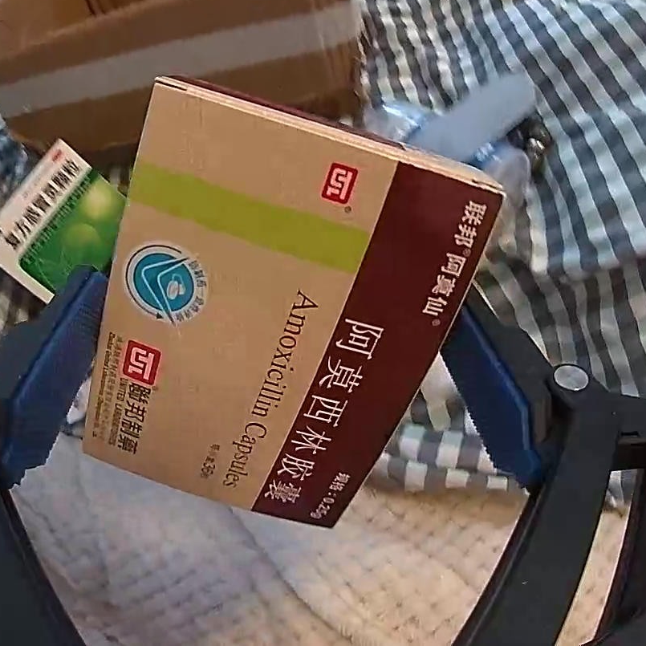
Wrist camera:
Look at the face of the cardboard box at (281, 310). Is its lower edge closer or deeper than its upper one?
Deeper.
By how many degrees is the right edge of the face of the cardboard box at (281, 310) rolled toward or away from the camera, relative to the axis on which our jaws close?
6° toward.
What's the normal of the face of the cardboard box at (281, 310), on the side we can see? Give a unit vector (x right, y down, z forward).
[0.01, 0.43, -0.90]
